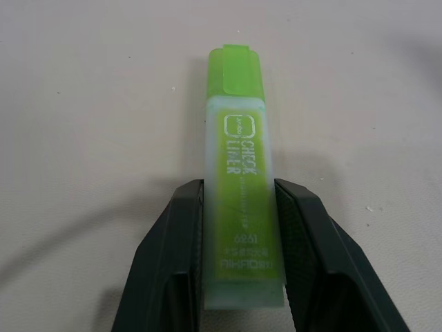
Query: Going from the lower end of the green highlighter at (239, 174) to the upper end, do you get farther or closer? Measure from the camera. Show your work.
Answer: Ends: upper (233, 44); lower (244, 308)
Axis, lower to upper (right, down, forward): (0.00, -0.85, 0.52)
Result: Farther.
